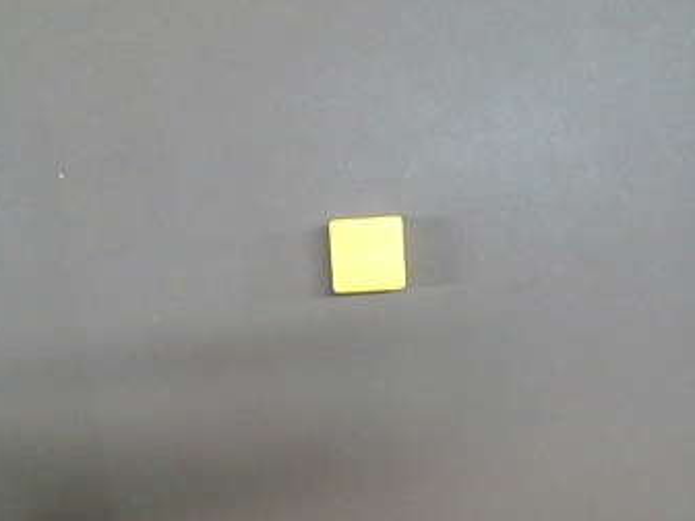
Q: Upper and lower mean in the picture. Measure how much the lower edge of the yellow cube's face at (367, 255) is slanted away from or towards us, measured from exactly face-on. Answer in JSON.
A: {"direction": "towards", "degrees": 2}
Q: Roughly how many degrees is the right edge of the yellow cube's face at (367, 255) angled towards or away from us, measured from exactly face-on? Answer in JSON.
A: {"direction": "towards", "degrees": 4}
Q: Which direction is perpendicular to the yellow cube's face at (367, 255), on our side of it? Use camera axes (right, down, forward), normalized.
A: x=-0.09, y=-0.03, z=-1.00
